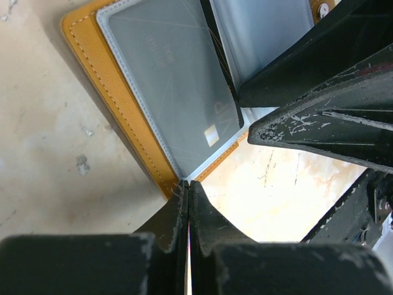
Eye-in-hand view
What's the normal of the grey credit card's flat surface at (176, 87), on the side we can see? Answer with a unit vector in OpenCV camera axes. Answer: (0.63, 0.15, -0.76)
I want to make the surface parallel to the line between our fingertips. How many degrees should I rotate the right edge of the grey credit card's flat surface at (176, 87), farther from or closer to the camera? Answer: turn it 38° closer to the camera
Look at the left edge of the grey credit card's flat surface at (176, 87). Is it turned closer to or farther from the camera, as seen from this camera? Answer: closer to the camera
